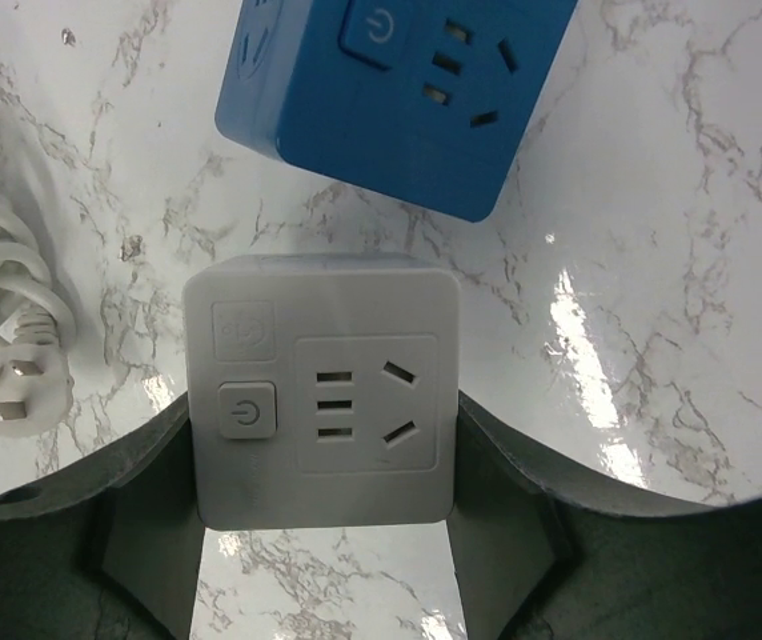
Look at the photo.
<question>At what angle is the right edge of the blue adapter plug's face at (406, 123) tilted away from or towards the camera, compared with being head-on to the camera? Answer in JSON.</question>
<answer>{"direction": "away", "degrees": 30}</answer>
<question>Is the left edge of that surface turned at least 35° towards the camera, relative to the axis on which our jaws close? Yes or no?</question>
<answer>no</answer>
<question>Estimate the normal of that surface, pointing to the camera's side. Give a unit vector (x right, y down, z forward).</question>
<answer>(0.46, 0.41, -0.79)</answer>
